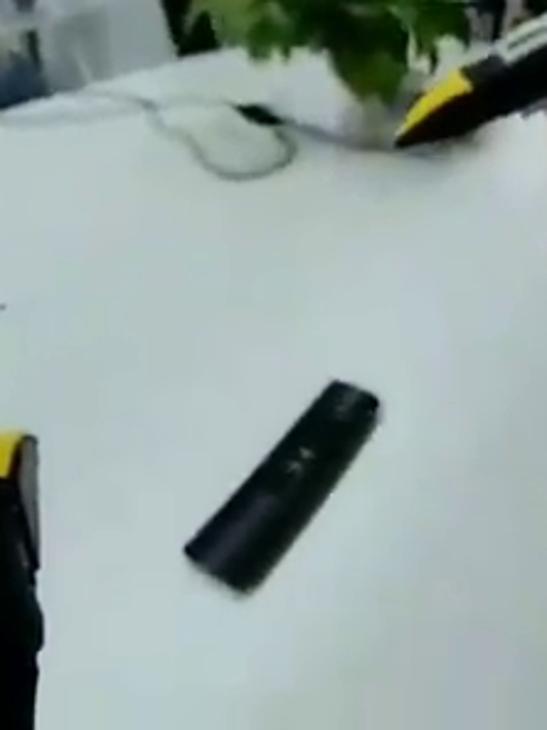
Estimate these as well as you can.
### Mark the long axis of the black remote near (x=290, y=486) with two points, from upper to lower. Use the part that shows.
(x=365, y=389) and (x=211, y=577)

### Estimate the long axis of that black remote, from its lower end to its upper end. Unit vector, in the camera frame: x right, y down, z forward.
x=0.58, y=-0.60, z=0.55

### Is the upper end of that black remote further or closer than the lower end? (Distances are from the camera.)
further

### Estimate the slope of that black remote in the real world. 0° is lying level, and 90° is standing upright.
0 deg

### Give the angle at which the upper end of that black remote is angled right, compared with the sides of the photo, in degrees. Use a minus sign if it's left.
39

